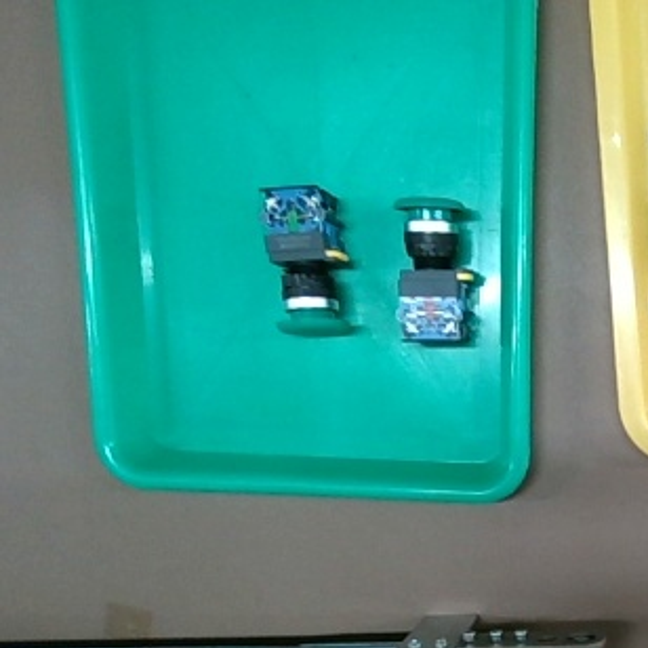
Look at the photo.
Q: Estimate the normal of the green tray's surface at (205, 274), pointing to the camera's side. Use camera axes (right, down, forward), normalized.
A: (-0.38, -0.03, -0.92)
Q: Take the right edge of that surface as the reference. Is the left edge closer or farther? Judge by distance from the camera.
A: Farther
